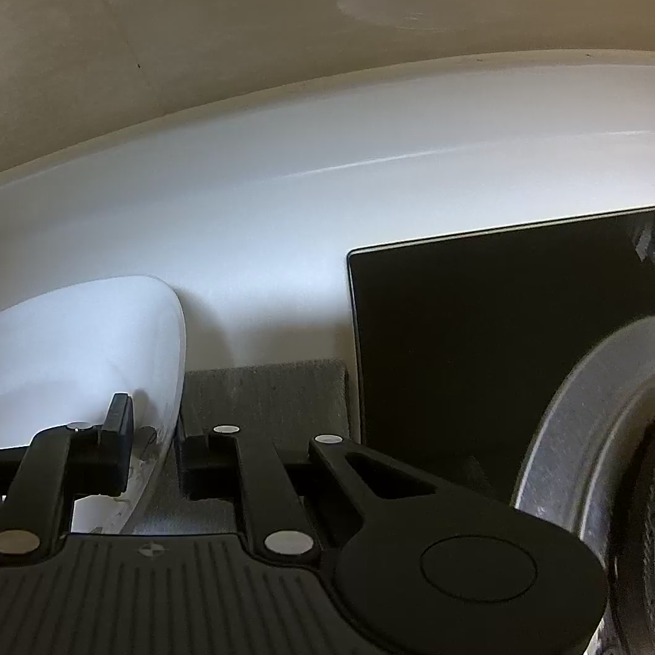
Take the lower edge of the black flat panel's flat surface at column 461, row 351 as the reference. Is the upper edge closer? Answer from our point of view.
Nope
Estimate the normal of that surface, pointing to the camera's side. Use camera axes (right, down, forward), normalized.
[-0.14, -0.54, -0.83]
